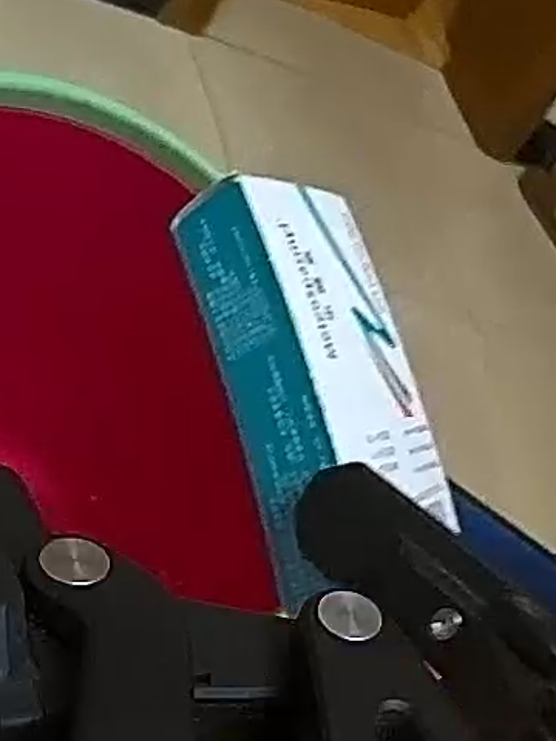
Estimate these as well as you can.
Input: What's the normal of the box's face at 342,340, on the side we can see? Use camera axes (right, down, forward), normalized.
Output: x=0.78, y=-0.38, z=-0.49
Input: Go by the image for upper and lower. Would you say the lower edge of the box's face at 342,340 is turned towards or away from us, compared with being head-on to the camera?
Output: Towards.
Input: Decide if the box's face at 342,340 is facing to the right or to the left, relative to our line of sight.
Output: Right.
